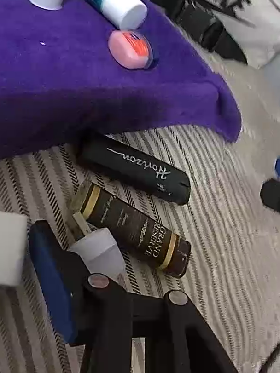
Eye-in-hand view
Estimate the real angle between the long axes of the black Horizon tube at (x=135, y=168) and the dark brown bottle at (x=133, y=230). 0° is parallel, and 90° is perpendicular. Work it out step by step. Ends: right (x=191, y=194); left (x=77, y=144)
Axis, left to right (right, down, forward): [0.82, 0.33, 0.47]
Other ends: right (x=188, y=269); left (x=76, y=191)
Other axis, left to right: [0.78, 0.53, 0.34]
Result: 14 deg
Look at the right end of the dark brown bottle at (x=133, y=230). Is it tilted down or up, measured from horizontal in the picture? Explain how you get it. Ends: right (x=188, y=269); left (x=76, y=191)
Result: Down
